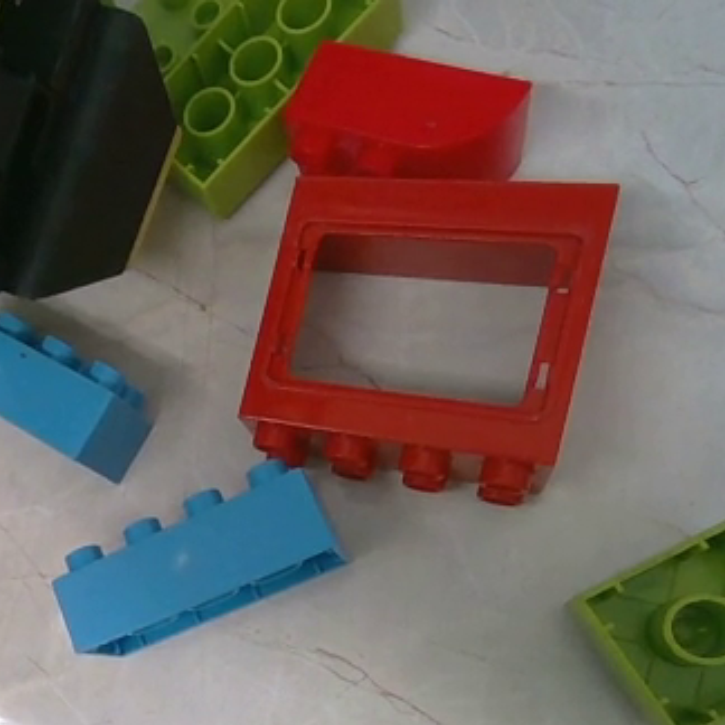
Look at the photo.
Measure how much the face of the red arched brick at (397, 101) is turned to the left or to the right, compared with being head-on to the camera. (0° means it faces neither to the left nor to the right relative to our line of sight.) Left by 6°.
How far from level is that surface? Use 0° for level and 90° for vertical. 2°.
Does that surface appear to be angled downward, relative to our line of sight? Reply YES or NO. NO
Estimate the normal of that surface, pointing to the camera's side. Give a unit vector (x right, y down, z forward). (-0.10, -0.27, -0.96)
